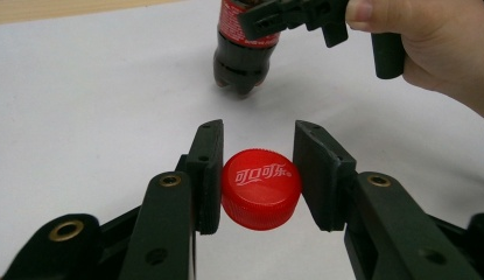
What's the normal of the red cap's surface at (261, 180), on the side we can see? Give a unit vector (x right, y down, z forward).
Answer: [0.07, -0.68, -0.73]
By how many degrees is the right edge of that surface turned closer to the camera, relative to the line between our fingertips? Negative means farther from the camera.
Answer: -4
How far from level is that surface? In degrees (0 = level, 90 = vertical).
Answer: 11°.
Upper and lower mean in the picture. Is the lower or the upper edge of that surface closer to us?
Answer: Lower.
